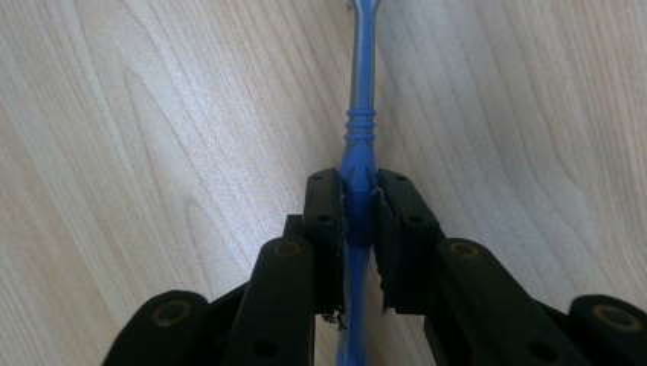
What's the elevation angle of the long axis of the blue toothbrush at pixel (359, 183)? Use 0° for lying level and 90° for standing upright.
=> 2 degrees
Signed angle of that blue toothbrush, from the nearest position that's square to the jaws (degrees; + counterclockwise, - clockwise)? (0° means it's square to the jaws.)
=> 0
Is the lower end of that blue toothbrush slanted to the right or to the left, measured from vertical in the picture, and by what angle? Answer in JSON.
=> {"direction": "left", "degrees": 1}
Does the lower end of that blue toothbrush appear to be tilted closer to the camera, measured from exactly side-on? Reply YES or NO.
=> NO
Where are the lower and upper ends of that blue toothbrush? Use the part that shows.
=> (354, 365) and (363, 0)
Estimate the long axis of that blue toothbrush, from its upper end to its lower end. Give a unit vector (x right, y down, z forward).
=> x=-0.01, y=0.99, z=0.15
